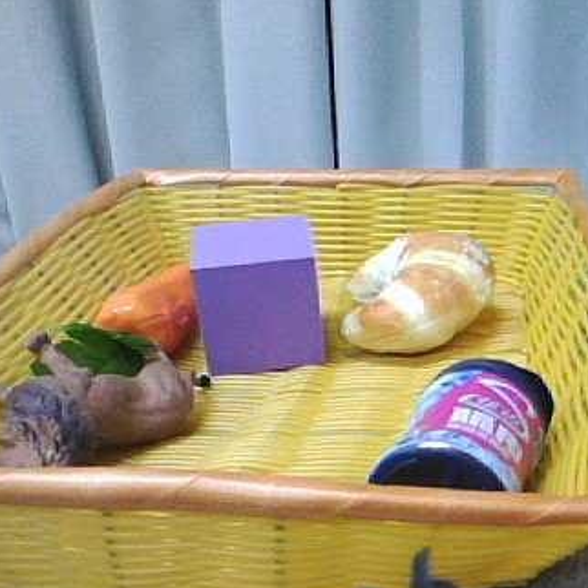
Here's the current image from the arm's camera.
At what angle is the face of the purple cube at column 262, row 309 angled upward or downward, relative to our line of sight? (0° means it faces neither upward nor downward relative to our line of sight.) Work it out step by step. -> Normal (right, down, forward): (0.07, 0.39, -0.92)
Result: 24 deg downward.
